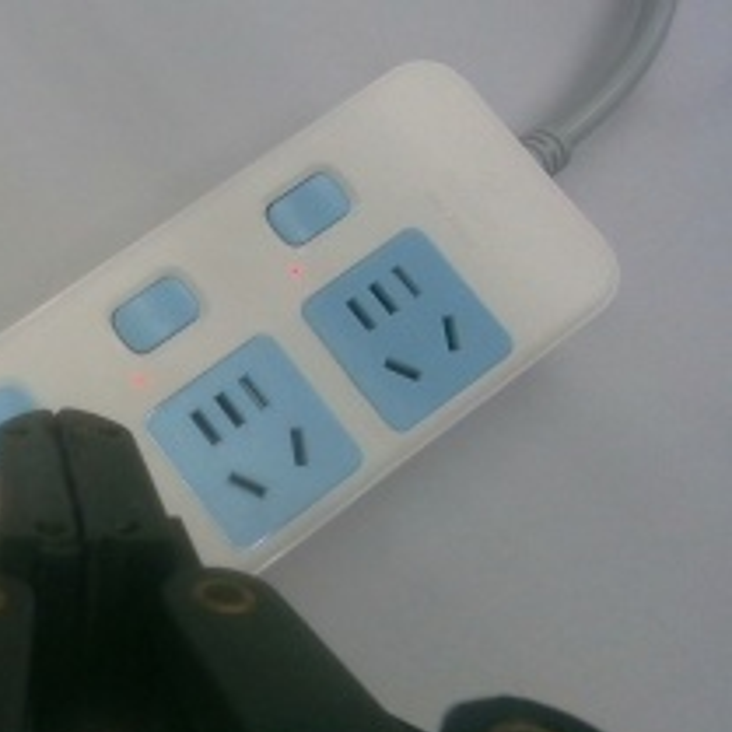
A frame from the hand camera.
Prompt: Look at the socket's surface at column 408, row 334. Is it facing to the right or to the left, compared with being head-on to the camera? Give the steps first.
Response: Normal (right, down, forward): (0.45, -0.24, -0.86)
Result: Right.

